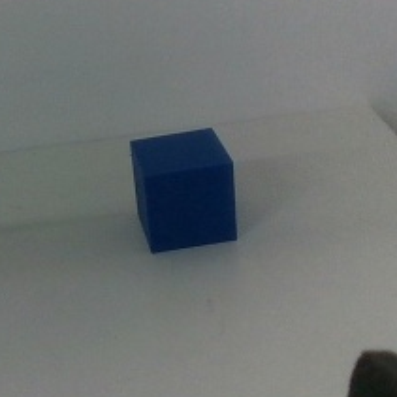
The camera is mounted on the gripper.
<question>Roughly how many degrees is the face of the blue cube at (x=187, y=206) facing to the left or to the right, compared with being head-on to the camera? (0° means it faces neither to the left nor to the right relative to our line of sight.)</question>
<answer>to the right by 12°</answer>
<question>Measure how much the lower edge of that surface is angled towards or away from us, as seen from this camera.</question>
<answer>away from us by 39°</answer>
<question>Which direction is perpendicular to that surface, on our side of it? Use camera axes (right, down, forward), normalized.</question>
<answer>x=0.18, y=0.61, z=-0.77</answer>
